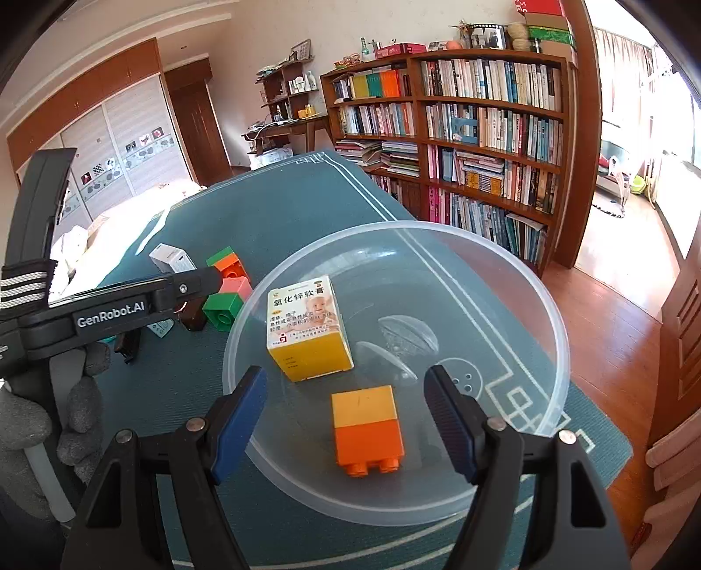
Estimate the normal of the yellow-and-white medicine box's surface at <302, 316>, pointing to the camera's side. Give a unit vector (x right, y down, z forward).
[-0.16, -0.70, -0.69]

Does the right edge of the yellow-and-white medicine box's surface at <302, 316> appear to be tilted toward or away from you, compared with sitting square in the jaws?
toward

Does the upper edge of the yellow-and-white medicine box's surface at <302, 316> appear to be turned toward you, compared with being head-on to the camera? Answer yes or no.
no

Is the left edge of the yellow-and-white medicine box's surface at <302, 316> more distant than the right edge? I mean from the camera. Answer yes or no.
yes

